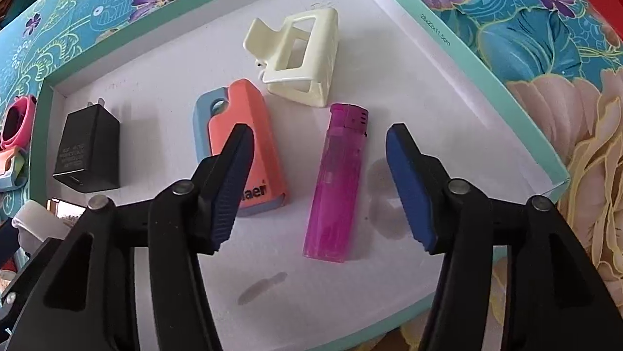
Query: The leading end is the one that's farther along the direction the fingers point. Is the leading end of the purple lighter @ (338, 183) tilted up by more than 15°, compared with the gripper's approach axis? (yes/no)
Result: Yes
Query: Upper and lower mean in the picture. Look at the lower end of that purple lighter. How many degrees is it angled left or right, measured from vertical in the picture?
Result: 8° left
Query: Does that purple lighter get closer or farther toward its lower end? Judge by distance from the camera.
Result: Closer
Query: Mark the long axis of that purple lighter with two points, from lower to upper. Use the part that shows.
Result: (326, 260) and (347, 104)
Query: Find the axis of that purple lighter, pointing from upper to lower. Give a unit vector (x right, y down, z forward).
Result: x=-0.16, y=0.97, z=-0.21
